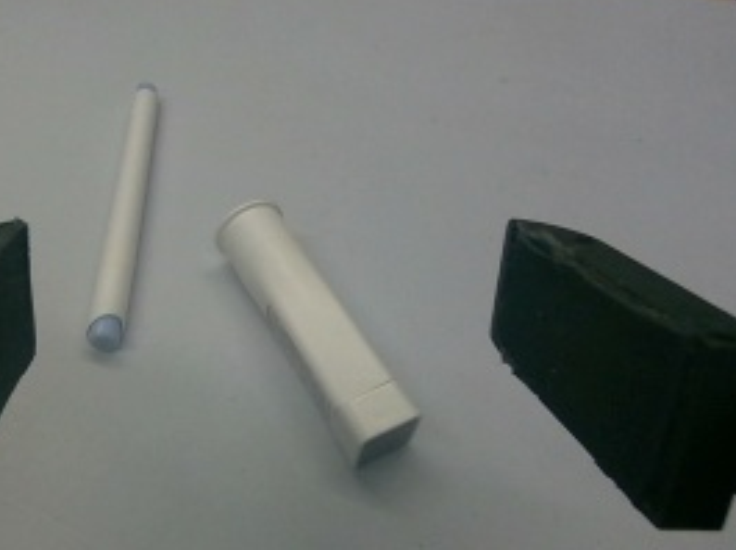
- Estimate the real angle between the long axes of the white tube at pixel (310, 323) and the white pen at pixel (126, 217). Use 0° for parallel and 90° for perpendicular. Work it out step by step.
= Ends: lower (394, 450); upper (235, 209)
Axis, upper to lower (right, down, forward): x=0.53, y=0.69, z=-0.48
Other ends: upper (149, 84); lower (103, 351)
Other axis, lower to upper: x=-0.15, y=-0.77, z=0.62
Result: 24°
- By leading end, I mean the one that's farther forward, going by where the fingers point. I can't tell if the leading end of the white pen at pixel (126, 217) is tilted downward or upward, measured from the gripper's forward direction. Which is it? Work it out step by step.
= Ends: upper (149, 84); lower (103, 351)
Axis, lower to upper (right, down, forward): x=-0.15, y=-0.77, z=0.62
Fingers: x=-0.25, y=-0.38, z=0.89
Result: Up
